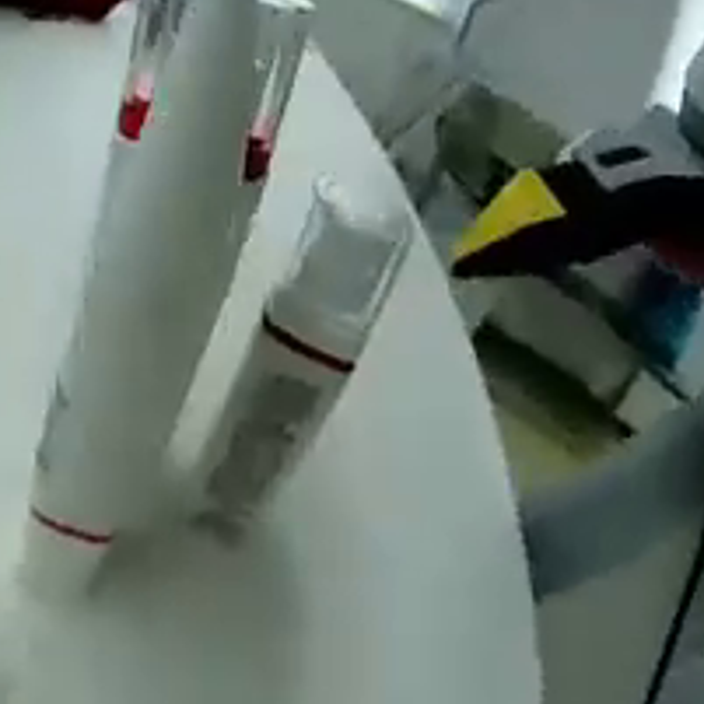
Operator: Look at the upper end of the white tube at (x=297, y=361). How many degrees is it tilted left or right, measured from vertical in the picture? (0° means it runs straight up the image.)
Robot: Right by 27 deg.
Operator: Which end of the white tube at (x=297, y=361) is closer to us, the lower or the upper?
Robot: Upper.
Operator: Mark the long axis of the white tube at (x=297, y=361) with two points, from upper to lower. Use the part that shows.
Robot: (x=377, y=194) and (x=205, y=527)
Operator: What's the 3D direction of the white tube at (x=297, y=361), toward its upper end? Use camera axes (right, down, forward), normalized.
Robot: [0.48, -0.78, -0.39]
